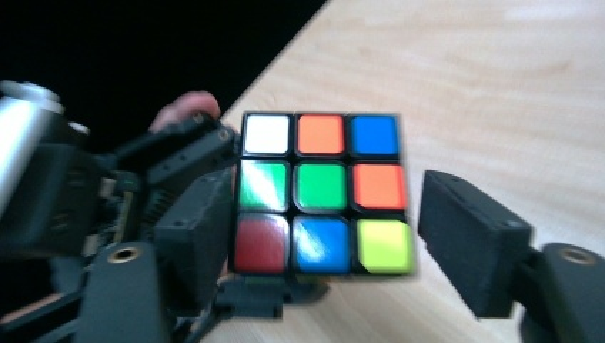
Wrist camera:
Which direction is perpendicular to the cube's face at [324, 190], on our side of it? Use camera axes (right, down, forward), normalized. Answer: x=0.00, y=-0.38, z=-0.92
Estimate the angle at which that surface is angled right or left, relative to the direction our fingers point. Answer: 0°
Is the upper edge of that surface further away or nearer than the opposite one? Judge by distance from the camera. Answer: further away
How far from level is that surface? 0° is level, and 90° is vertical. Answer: 35°
